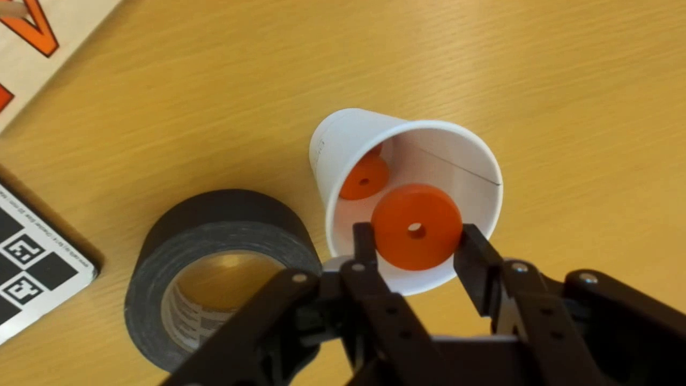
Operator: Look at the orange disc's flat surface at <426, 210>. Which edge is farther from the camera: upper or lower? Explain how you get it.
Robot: Normal (right, down, forward): x=-0.04, y=0.31, z=-0.95
Result: the lower edge
